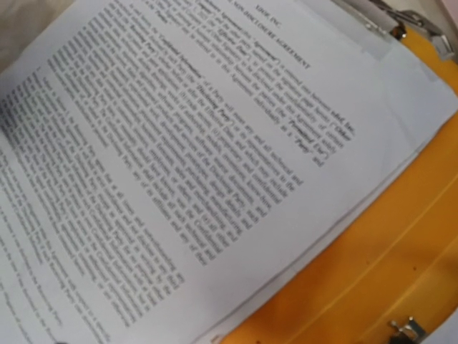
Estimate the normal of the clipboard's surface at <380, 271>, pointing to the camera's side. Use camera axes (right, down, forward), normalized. x=-0.11, y=-0.20, z=-0.97
